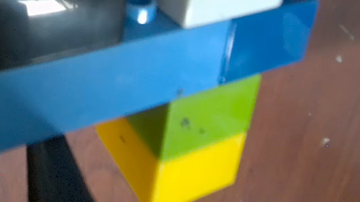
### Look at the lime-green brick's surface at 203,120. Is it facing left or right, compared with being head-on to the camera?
right

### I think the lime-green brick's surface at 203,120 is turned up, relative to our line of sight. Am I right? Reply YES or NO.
NO

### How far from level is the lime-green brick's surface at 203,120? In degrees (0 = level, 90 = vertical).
4 deg

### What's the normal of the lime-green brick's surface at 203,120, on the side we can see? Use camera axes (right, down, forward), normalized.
[0.61, 0.57, -0.55]

